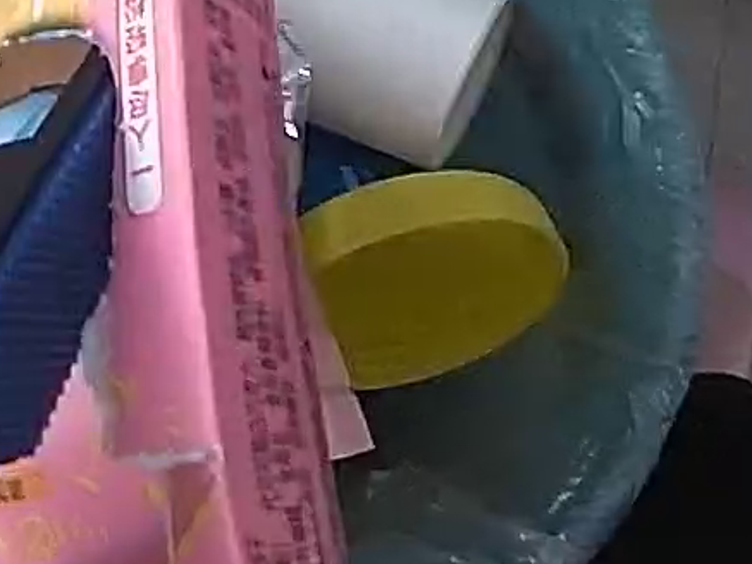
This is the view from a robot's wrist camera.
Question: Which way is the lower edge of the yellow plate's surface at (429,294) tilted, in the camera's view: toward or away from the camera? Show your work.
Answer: Normal (right, down, forward): x=0.13, y=0.80, z=-0.58
Result: away

